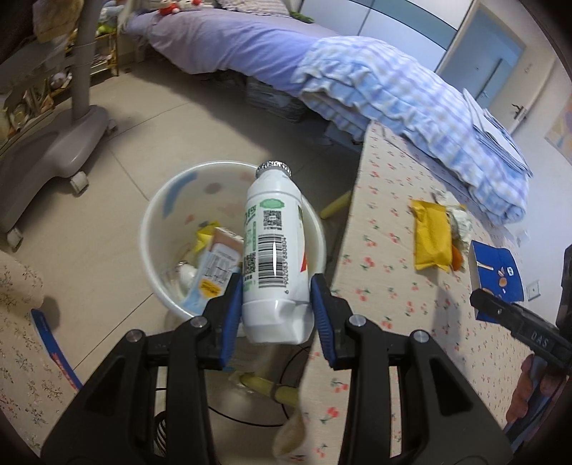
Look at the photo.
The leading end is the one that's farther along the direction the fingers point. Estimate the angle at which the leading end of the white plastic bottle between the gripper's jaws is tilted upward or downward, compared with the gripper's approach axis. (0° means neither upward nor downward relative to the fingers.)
upward by 46°

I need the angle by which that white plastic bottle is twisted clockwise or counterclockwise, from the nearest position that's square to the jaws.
counterclockwise by 1°

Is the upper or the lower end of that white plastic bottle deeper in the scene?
the upper end

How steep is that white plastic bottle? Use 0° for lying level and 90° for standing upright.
3°

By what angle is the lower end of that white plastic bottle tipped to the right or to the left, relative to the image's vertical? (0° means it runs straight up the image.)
to the right by 1°

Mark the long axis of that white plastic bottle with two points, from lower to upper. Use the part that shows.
(276, 344) and (273, 161)

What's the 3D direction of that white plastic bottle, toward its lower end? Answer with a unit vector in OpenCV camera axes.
x=0.04, y=0.89, z=-0.45

